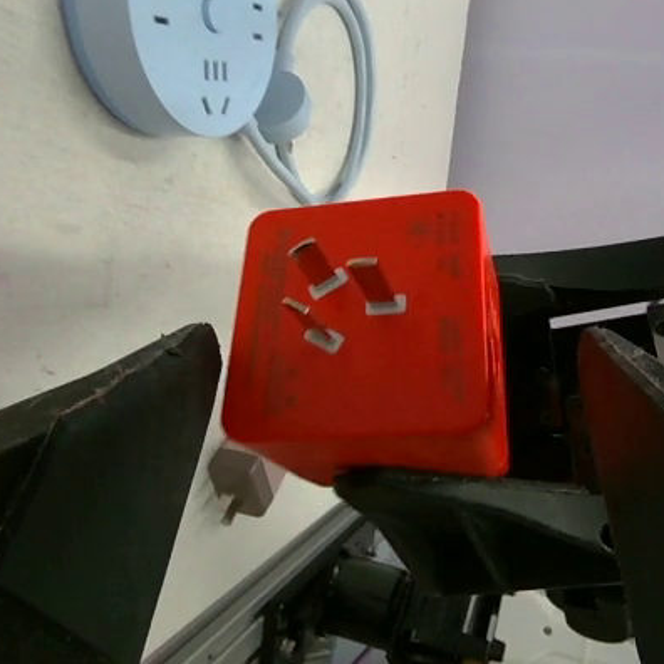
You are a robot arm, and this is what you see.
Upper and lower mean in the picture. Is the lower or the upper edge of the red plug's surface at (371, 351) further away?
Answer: the upper edge
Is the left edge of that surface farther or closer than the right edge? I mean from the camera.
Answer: farther
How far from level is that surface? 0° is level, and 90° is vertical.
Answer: 89 degrees
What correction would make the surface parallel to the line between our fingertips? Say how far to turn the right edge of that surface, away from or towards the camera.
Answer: turn it 9 degrees away from the camera
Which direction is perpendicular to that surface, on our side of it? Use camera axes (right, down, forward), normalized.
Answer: [-0.28, -0.37, -0.88]
